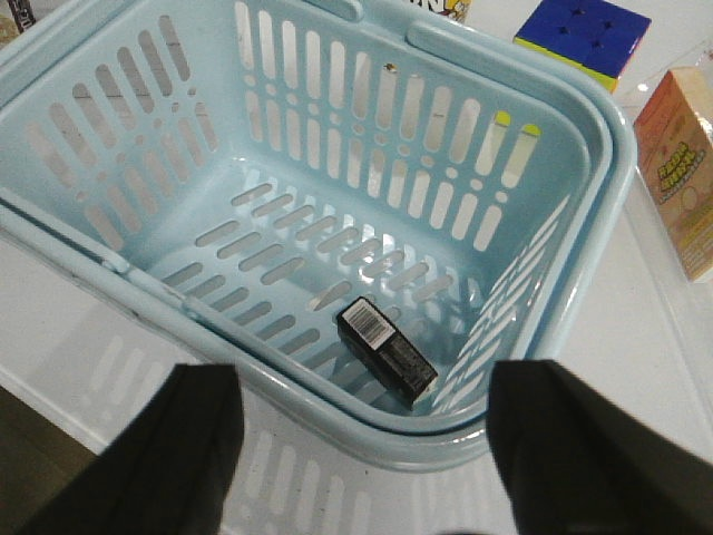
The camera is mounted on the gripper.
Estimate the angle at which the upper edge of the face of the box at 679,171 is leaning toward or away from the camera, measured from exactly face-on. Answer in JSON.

{"direction": "toward", "degrees": 2}

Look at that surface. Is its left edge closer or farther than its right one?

farther

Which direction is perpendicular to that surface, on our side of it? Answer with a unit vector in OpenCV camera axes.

[-0.99, 0.07, -0.07]

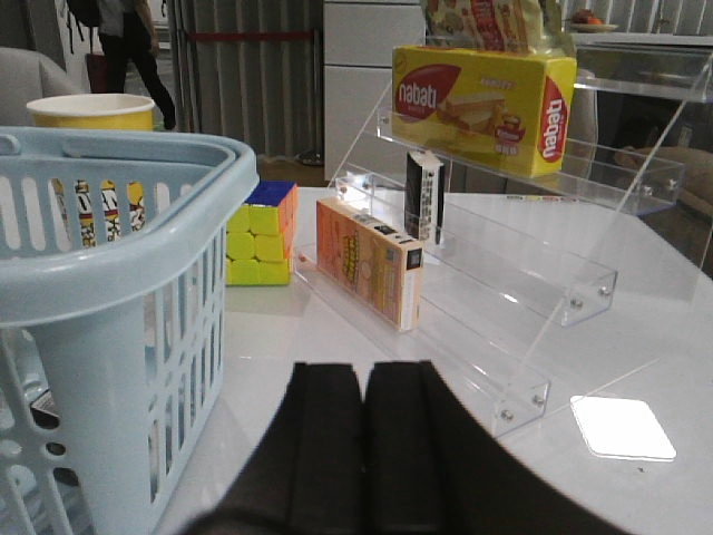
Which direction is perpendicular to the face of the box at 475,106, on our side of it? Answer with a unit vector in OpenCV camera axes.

[-0.84, 0.23, -0.48]

